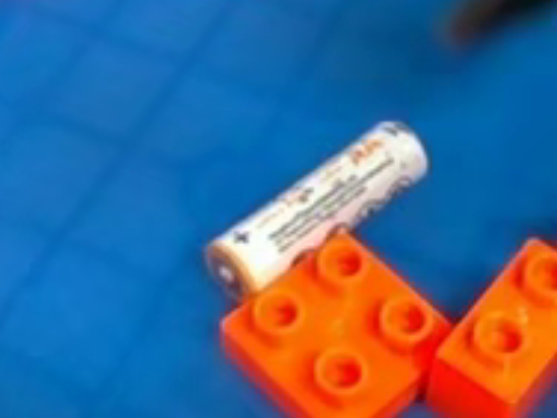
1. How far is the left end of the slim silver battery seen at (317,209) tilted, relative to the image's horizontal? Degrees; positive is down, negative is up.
36
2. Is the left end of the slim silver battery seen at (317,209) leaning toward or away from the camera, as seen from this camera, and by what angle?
toward by 30°
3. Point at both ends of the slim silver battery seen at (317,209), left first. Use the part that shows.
(218,281) and (417,137)
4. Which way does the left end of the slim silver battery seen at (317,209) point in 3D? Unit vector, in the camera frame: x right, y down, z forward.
x=-0.72, y=0.51, z=-0.47
